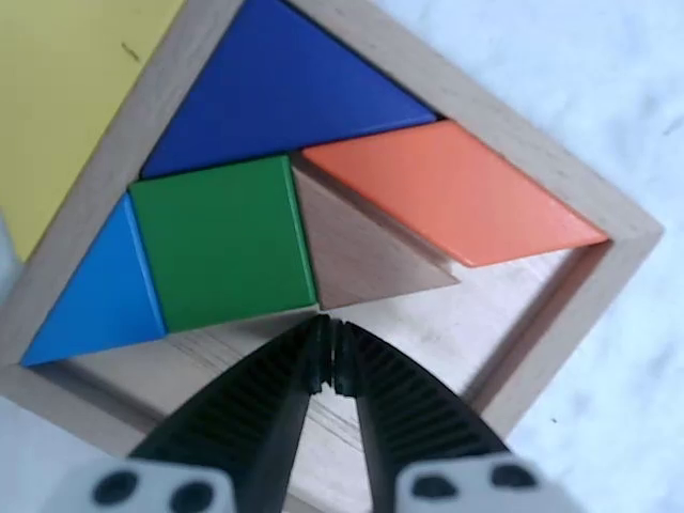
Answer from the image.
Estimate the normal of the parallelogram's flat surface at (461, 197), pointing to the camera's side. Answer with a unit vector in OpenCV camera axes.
x=0.07, y=0.16, z=-0.98
